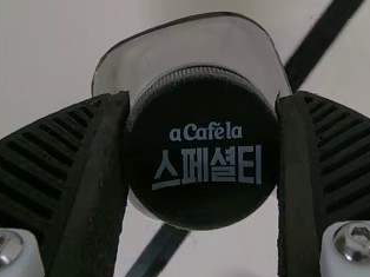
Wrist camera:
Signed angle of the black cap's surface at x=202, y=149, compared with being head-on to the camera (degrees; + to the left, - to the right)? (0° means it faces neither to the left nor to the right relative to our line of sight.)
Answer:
0
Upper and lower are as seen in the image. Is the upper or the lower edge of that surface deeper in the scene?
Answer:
Lower.
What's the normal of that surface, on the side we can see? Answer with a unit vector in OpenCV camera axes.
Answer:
x=-0.04, y=0.25, z=-0.97
